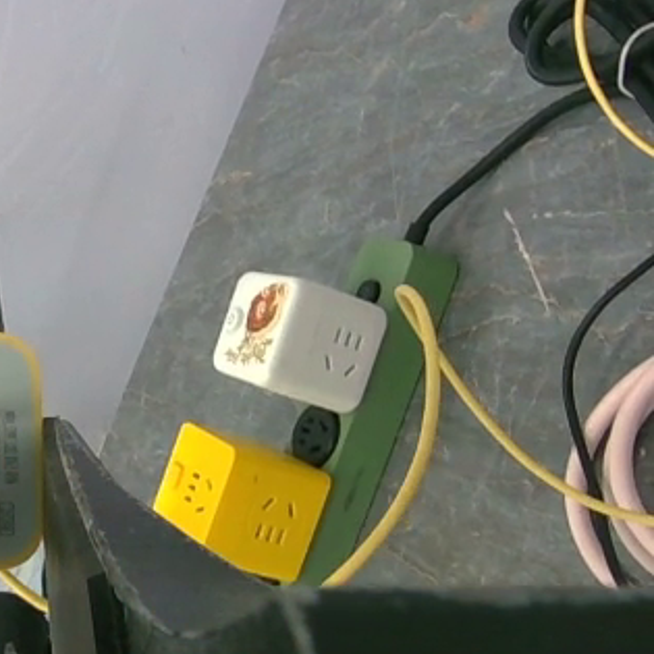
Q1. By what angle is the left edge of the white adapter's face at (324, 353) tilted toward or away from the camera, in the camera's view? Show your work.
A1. Normal (right, down, forward): x=0.58, y=0.13, z=-0.80
Result: 36 degrees toward

